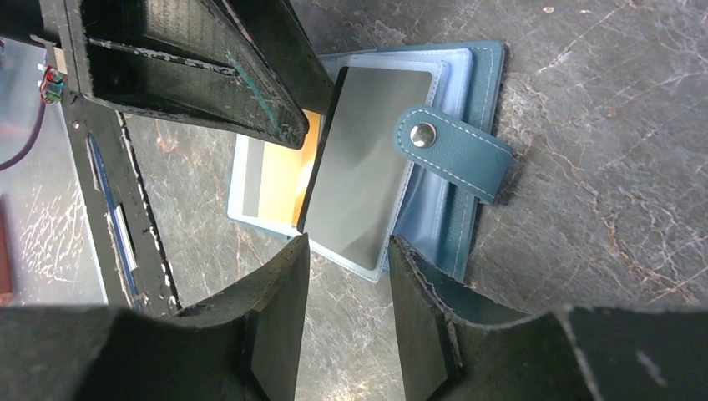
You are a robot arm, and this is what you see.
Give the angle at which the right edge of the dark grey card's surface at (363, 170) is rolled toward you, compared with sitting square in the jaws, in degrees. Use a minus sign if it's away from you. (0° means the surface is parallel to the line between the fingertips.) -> 39
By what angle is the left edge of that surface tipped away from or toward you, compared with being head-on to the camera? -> 38 degrees away
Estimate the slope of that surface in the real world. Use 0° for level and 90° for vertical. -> 3 degrees
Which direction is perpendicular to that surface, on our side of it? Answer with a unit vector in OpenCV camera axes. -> (-0.63, -0.01, -0.78)
